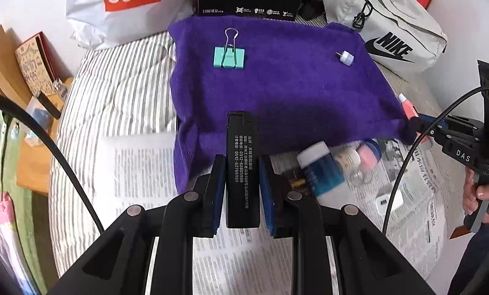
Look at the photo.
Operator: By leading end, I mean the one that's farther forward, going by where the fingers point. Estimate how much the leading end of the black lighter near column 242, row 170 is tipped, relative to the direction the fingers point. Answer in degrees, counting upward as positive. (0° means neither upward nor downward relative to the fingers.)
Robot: 49
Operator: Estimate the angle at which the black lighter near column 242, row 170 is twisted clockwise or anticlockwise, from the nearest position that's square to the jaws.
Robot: clockwise by 1°
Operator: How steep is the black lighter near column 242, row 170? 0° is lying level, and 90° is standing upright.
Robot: 7°
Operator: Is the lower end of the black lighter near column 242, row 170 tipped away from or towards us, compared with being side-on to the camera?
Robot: towards
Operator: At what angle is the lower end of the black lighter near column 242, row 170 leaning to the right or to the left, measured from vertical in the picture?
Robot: left by 1°
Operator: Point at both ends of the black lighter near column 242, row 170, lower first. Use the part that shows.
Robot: column 241, row 229 and column 243, row 111
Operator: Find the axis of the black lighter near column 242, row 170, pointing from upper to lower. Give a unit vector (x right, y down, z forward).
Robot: (-0.01, 0.96, -0.26)
